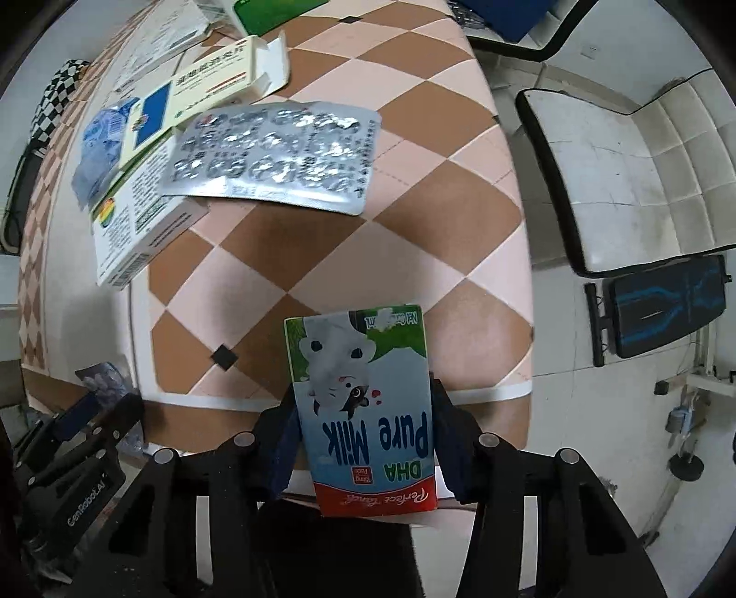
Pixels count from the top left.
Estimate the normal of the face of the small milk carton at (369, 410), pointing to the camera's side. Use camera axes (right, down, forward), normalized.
[-0.08, -0.10, -0.99]
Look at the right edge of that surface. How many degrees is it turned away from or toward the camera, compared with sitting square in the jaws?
5 degrees toward
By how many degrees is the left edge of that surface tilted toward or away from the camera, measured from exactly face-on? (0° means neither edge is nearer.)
4 degrees away
